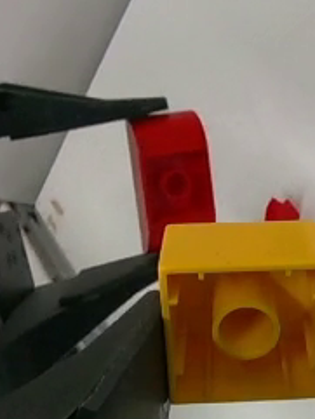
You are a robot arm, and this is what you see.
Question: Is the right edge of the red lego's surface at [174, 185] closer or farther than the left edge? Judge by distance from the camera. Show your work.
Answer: Normal (right, down, forward): x=0.24, y=0.14, z=-0.96
Result: farther

